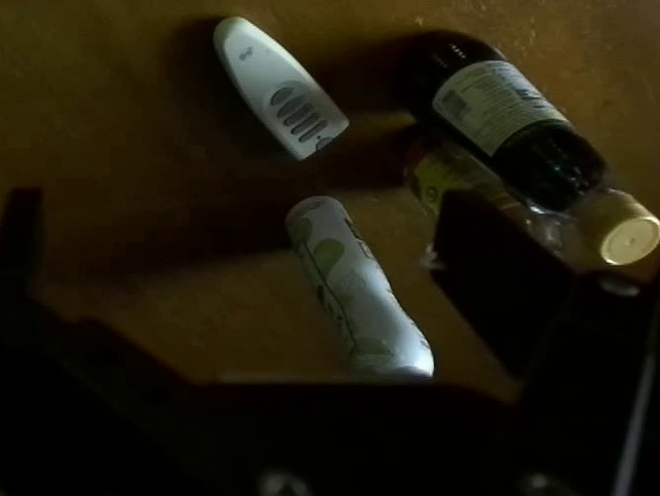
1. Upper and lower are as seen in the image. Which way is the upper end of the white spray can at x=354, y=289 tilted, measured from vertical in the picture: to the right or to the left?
to the left
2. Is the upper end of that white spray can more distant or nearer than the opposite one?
more distant
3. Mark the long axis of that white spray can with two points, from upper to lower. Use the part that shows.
x=308, y=198 and x=405, y=389
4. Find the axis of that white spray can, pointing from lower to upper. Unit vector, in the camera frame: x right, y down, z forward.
(-0.30, -0.64, 0.71)
